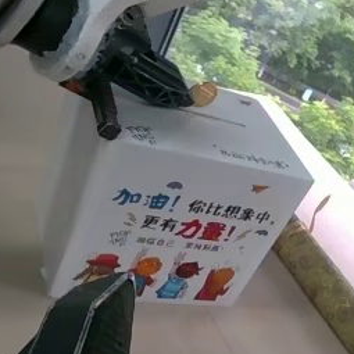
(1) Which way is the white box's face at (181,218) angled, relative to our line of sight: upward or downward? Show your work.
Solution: Normal (right, down, forward): x=0.29, y=0.50, z=-0.82
Result: Downward.
